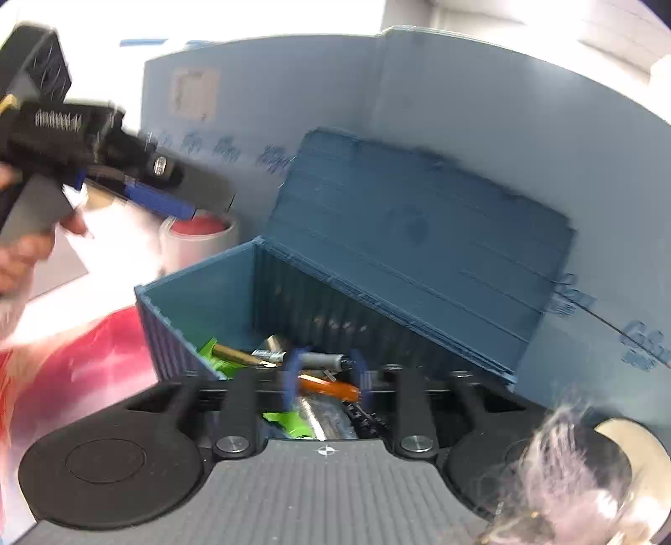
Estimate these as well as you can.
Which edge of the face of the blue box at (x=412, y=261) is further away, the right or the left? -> left
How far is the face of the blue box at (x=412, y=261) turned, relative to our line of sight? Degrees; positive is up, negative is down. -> 6
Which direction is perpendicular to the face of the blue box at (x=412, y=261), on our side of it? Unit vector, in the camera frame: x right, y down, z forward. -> x=-0.48, y=-0.07, z=-0.87
